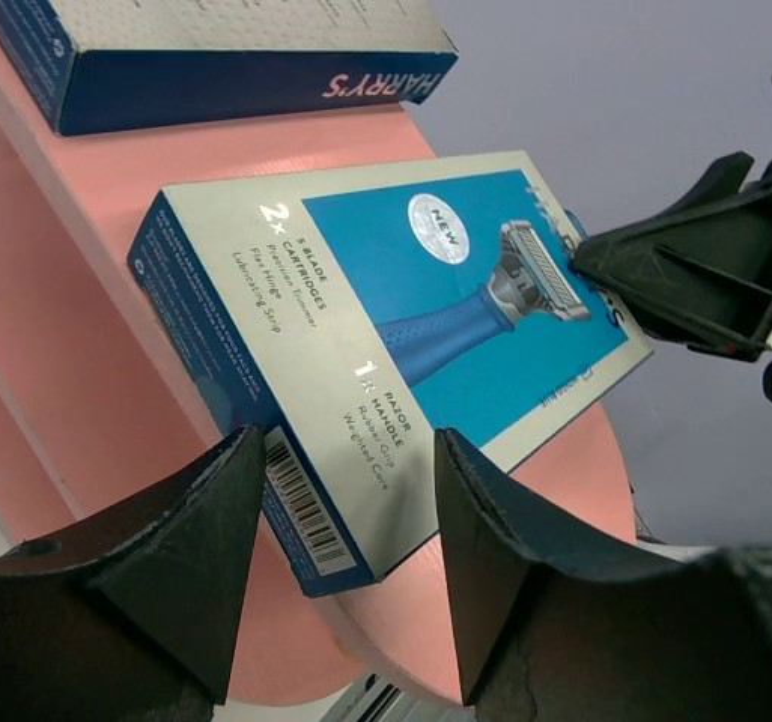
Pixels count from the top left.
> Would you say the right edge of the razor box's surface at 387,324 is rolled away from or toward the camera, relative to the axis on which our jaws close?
Away from the camera.
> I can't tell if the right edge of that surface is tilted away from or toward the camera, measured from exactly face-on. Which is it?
Away from the camera.
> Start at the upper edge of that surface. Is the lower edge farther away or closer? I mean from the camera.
Closer.
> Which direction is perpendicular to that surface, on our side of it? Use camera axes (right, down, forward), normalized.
x=0.57, y=-0.39, z=-0.72
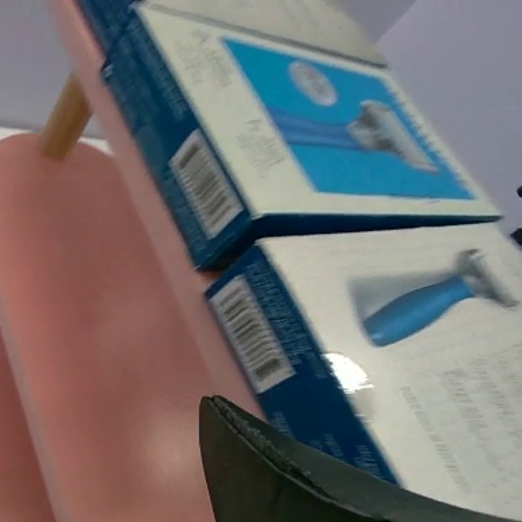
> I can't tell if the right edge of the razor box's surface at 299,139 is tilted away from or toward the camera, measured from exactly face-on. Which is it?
Away from the camera.
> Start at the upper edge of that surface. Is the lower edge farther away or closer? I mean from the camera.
Closer.
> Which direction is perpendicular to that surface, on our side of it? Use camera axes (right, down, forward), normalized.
x=0.63, y=-0.56, z=-0.54
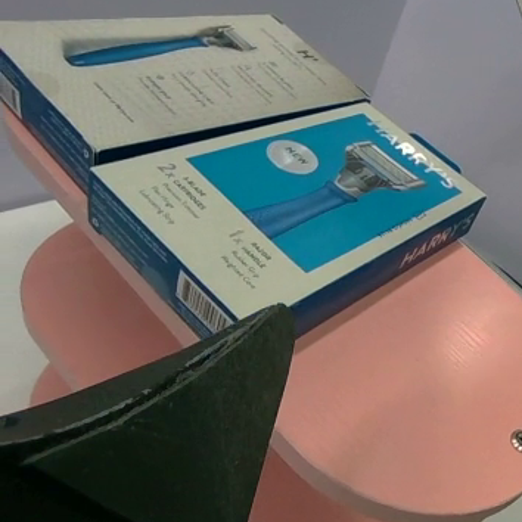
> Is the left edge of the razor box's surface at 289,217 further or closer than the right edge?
Closer.
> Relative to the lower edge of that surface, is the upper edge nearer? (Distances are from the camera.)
No.
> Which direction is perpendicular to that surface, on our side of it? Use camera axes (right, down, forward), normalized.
x=0.18, y=-0.68, z=-0.71
